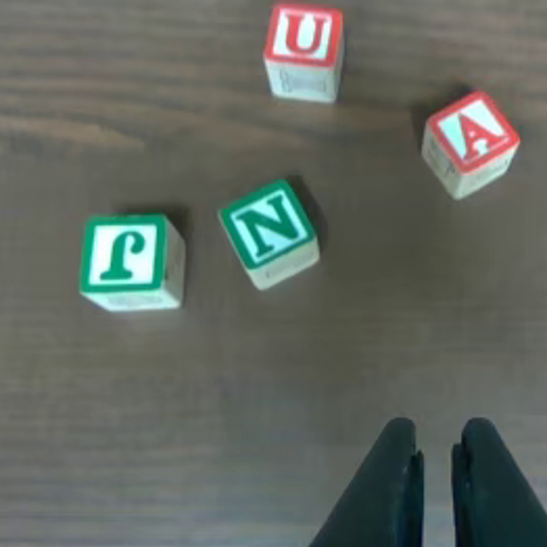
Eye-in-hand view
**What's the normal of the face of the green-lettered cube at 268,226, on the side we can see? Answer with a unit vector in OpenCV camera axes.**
x=-0.12, y=-0.25, z=-0.96

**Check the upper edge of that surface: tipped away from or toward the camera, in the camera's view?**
away

